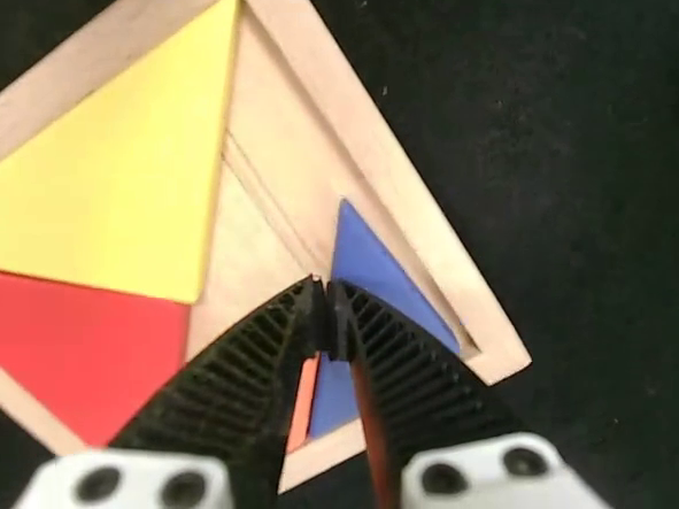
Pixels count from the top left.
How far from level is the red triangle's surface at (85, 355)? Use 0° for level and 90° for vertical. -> 2 degrees.
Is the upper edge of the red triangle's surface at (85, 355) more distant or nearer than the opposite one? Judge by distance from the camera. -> Nearer.
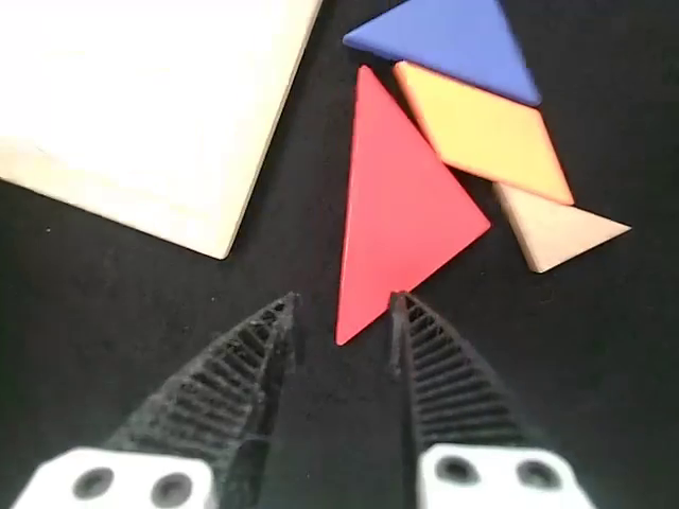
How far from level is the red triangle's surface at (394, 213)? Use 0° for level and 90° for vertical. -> 0 degrees.
